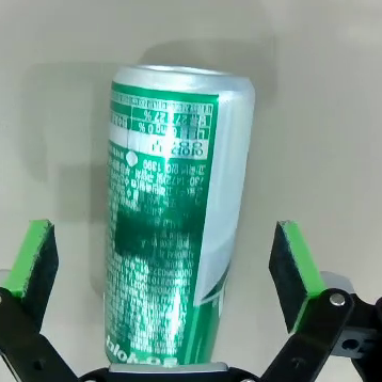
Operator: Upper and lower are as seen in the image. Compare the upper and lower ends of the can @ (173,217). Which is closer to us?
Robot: upper
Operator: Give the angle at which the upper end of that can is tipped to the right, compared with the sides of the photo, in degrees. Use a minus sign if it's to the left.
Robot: 3
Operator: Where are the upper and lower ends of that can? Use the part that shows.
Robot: (181,67) and (164,367)
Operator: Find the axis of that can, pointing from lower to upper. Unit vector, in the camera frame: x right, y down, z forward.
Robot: x=0.06, y=-0.94, z=-0.33
